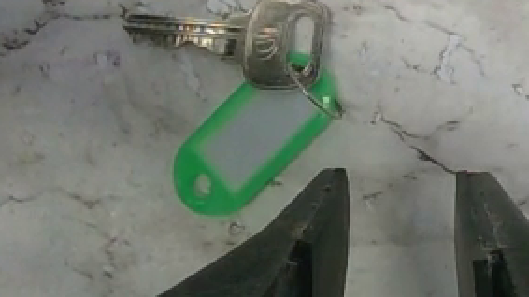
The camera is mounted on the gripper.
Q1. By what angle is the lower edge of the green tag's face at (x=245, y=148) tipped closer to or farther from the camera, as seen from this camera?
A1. Farther by 3 degrees

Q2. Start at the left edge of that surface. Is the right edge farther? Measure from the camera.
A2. Nope

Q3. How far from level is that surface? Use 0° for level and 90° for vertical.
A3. 1 degree

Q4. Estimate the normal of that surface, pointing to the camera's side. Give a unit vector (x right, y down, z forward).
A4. [-0.32, 0.06, -0.94]

